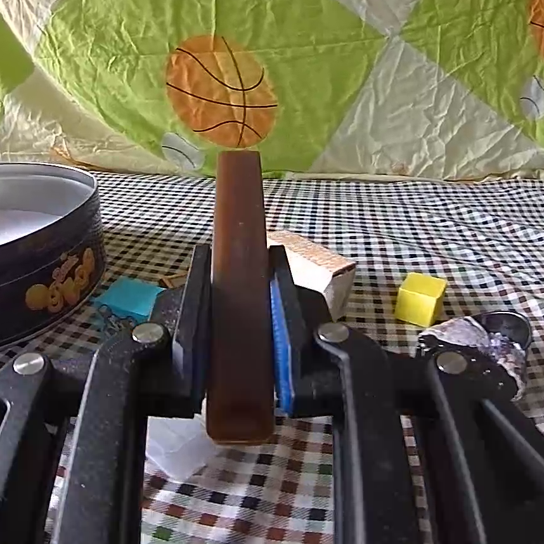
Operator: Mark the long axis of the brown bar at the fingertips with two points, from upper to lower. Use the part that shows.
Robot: (x=236, y=150) and (x=241, y=444)
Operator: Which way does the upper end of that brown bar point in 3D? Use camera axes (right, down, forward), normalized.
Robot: [-0.07, -0.86, 0.51]
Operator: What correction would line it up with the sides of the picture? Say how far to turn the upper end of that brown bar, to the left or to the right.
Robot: Turn it to the right by 1°.
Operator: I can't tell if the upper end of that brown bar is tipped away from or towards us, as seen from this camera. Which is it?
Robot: Away from us.
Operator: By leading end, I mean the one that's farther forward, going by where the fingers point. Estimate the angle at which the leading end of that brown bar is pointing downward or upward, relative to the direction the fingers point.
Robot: Upward by 27°.
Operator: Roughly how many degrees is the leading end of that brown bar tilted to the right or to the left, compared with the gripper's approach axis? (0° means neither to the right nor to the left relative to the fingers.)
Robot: To the left by 1°.
